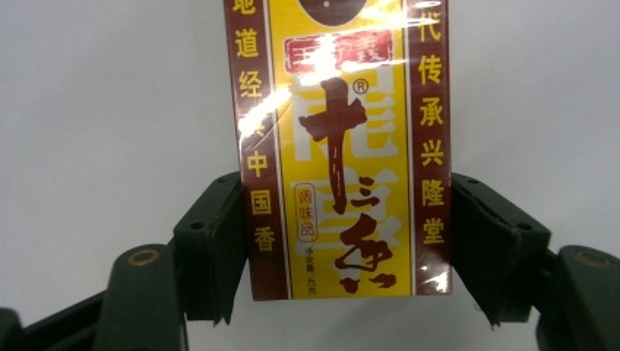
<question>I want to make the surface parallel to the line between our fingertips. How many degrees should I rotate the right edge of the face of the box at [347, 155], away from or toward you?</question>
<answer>turn it 3° away from me</answer>
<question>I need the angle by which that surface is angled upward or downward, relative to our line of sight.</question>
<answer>5° down</answer>
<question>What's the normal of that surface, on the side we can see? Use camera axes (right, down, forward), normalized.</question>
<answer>[-0.06, 0.15, -0.99]</answer>
